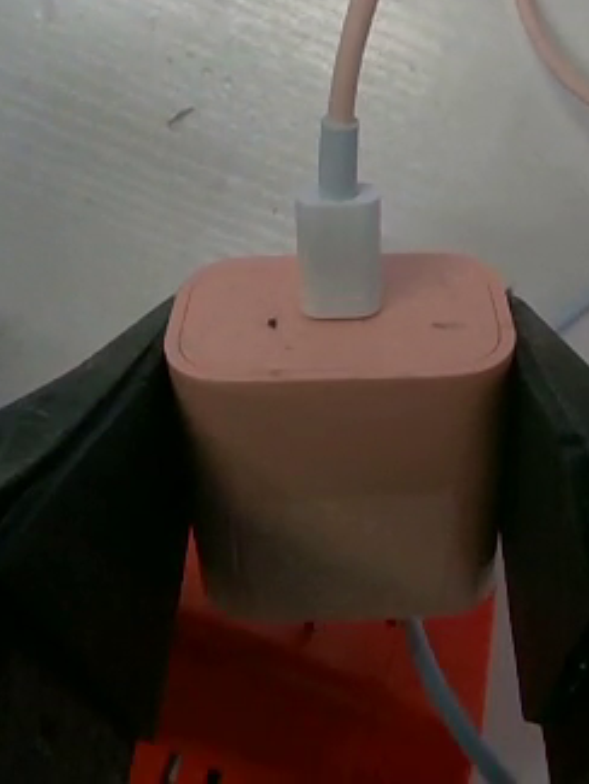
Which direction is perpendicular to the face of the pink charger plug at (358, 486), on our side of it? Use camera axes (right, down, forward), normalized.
x=-0.08, y=0.61, z=-0.79

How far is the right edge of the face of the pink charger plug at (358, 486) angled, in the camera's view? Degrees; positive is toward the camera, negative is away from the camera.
2

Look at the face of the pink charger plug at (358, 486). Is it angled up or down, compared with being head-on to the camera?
down

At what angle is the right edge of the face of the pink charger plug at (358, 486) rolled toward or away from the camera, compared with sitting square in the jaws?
away by 1 deg

